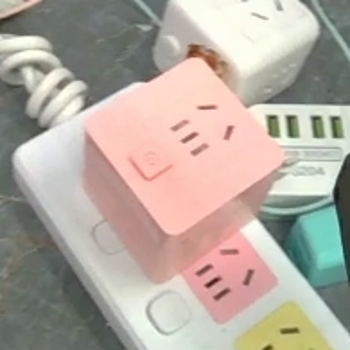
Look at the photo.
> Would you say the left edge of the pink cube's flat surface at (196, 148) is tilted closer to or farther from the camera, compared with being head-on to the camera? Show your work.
Normal (right, down, forward): (0.12, -0.40, -0.91)
Result: Closer to the camera.
